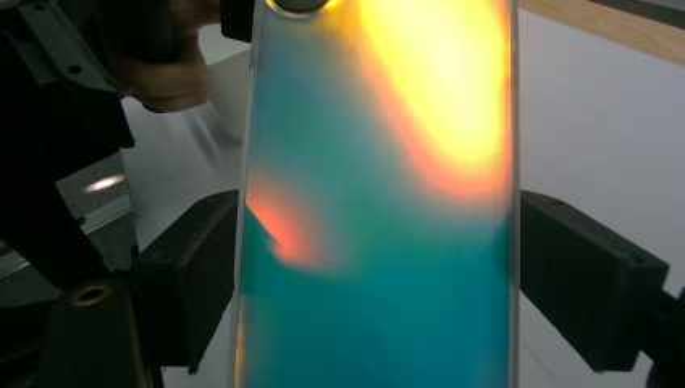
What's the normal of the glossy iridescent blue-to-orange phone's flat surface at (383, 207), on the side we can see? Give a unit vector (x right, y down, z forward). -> [0.01, -0.08, -1.00]
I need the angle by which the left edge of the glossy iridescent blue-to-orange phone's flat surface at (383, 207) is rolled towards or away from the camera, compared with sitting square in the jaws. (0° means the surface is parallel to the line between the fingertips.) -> 0 degrees
